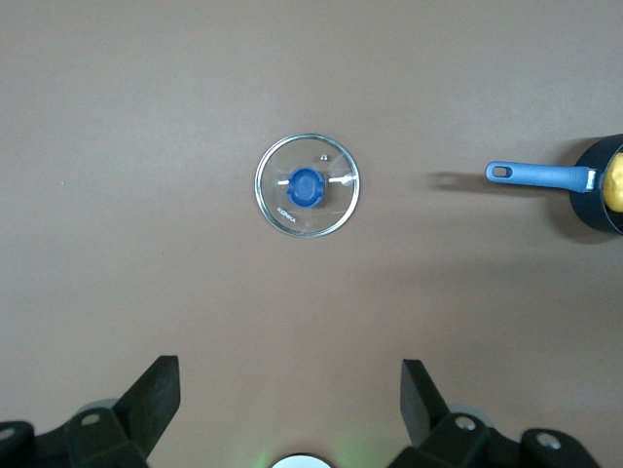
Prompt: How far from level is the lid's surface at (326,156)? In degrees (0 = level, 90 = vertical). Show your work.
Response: Normal (right, down, forward): [-0.03, 0.16, -0.99]
Up: [-0.03, 0.16, -0.99]
Result: 0°

